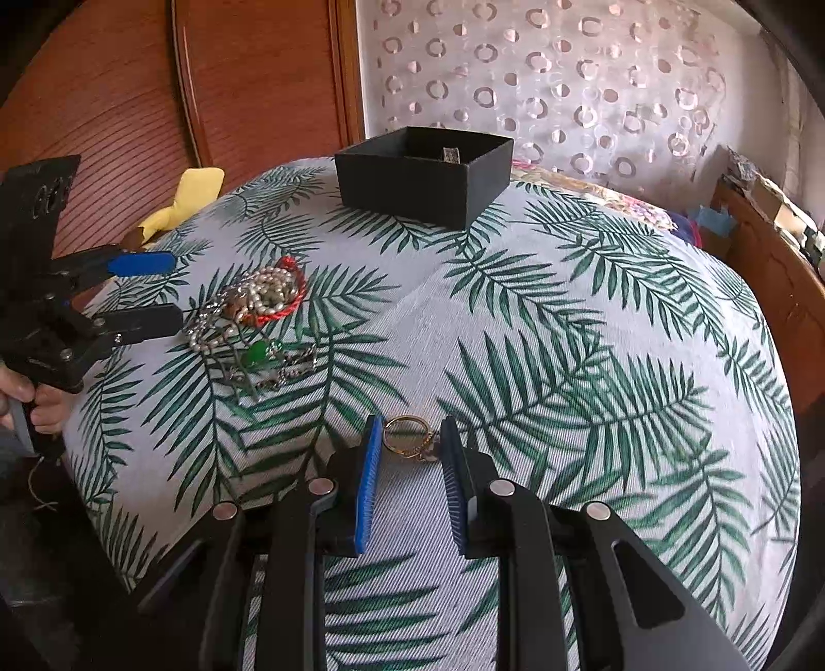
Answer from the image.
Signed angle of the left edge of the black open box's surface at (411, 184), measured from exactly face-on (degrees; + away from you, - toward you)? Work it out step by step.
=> Normal (right, down, forward): x=-0.50, y=0.68, z=-0.54
Result: 33
